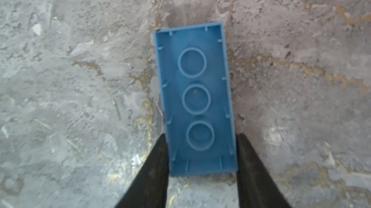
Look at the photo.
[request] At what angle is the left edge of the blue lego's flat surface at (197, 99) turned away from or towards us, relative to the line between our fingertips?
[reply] Away by 4°.
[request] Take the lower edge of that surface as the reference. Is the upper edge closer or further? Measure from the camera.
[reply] Closer.
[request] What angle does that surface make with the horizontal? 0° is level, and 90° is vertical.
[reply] 2°.
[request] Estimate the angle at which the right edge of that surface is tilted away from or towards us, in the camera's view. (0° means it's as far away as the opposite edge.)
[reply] Towards by 5°.
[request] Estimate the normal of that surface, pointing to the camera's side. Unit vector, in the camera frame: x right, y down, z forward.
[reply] x=-0.15, y=0.31, z=-0.94
